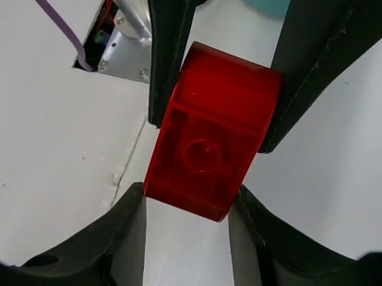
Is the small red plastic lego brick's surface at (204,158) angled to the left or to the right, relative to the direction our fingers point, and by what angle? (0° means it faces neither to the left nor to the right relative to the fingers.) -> 12° left
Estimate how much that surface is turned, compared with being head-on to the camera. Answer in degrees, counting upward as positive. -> -29
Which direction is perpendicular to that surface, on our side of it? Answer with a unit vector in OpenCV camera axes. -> x=-0.20, y=0.44, z=-0.88
